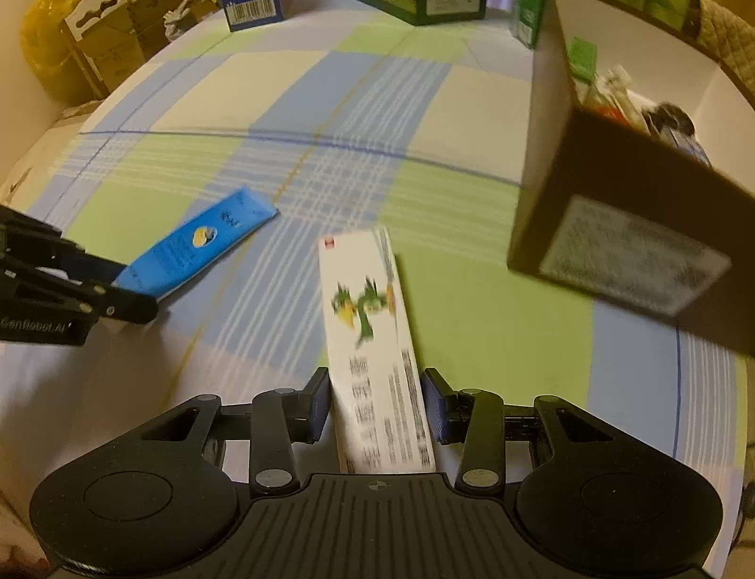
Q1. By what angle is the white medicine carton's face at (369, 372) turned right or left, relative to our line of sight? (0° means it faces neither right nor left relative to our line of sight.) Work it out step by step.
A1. Normal (right, down, forward): x=-0.07, y=-0.52, z=-0.85
Result: left by 5°

